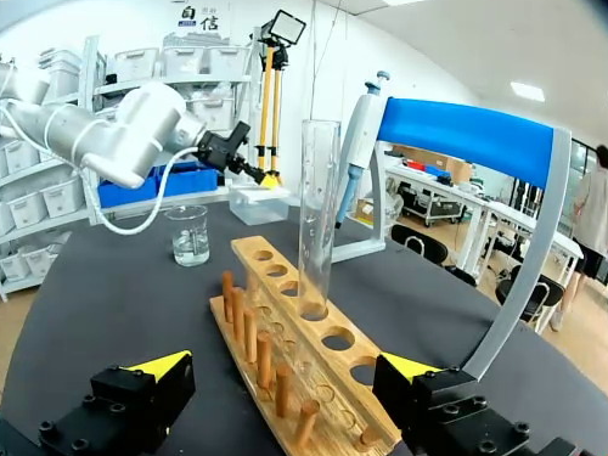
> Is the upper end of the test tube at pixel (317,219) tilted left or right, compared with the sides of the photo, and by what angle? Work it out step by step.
Ends: upper (322,120); lower (309,319)
Result: 4 deg right
